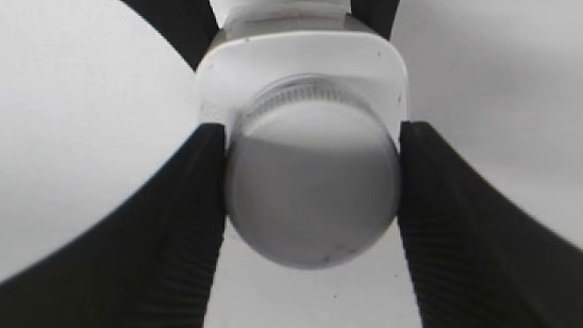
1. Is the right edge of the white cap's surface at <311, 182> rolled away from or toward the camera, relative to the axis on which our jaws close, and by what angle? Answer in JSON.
{"direction": "none", "degrees": 0}
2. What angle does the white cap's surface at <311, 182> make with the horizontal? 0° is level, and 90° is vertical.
3 deg
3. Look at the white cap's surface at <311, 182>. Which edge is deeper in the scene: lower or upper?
lower
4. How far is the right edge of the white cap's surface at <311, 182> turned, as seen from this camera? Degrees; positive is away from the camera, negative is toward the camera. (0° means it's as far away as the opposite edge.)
0
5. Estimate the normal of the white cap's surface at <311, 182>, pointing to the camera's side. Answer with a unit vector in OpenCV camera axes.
x=-0.03, y=0.35, z=-0.94
